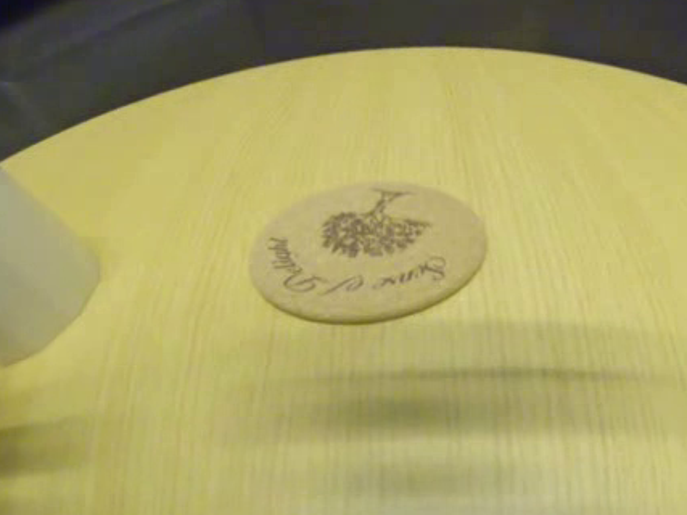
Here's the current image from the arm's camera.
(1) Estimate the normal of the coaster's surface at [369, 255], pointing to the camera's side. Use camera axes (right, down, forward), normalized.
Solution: x=-0.16, y=-0.69, z=-0.71
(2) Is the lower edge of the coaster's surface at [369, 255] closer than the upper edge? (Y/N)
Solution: Y
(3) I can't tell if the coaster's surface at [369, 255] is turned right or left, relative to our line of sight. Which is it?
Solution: Left.
